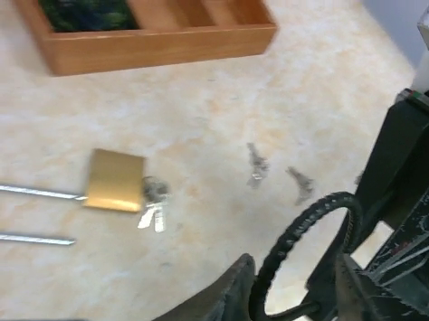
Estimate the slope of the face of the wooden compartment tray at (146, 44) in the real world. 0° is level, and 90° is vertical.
90°

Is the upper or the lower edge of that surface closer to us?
Upper

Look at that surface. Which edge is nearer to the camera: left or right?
Left

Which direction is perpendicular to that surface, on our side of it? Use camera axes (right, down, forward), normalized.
[0.43, 0.85, -0.31]

